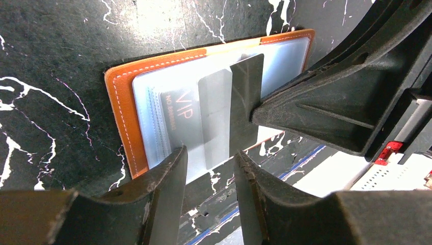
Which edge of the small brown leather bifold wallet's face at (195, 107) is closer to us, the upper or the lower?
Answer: upper
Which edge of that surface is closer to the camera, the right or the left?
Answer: left
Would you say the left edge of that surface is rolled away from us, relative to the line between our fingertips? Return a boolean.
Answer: false
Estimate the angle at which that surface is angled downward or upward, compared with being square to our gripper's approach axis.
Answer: up by 16°
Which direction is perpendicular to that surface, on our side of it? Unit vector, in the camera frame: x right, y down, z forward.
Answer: [0.55, 0.47, -0.68]
